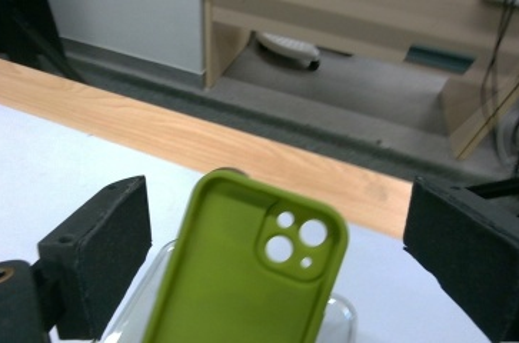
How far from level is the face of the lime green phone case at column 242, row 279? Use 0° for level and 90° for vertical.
40 degrees

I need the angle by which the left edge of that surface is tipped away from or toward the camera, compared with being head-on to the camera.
6 degrees away from the camera

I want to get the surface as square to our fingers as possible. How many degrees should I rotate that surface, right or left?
Turn it 6 degrees right

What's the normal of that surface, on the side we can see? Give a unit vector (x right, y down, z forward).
(-0.05, -0.08, -1.00)

